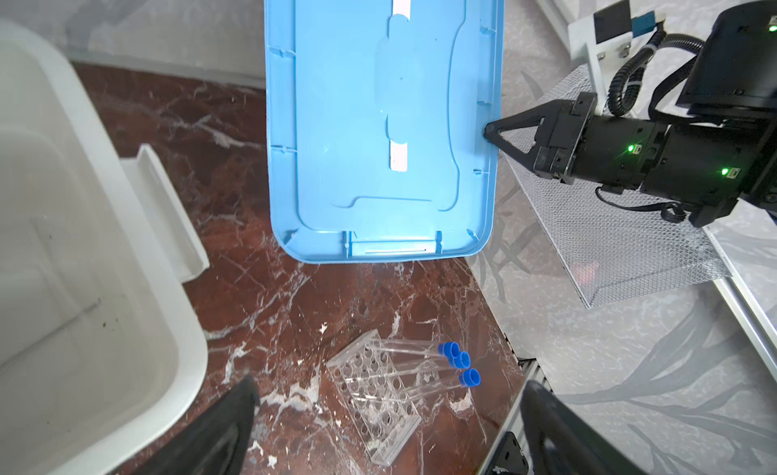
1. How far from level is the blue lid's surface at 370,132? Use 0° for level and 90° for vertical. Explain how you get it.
Normal (right, down, forward): (0.43, 0.05, -0.90)
Up: (0.61, -0.40, -0.69)
Result: 31 deg
